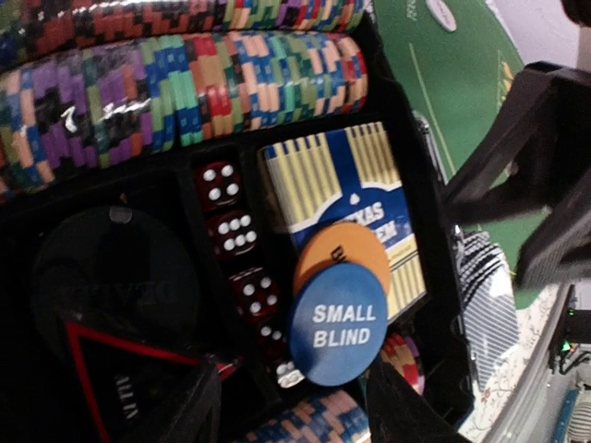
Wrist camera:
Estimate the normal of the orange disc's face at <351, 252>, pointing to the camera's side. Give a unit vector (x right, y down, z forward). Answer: x=0.53, y=-0.12, z=-0.84
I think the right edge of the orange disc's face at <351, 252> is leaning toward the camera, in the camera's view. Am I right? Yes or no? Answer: no
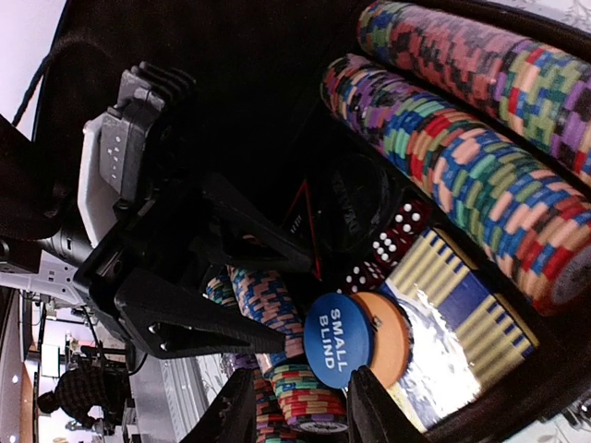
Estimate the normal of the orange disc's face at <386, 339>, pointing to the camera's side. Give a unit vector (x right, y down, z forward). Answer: x=-0.79, y=-0.13, z=-0.60
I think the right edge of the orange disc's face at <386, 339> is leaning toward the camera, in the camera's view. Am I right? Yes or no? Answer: yes
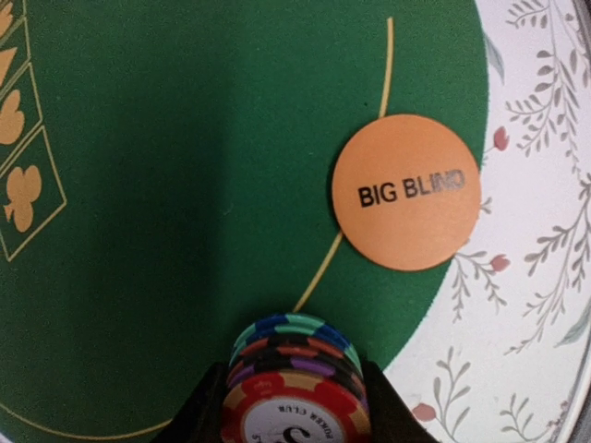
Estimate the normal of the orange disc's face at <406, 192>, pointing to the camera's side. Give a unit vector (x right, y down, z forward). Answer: x=-0.12, y=0.00, z=-0.99
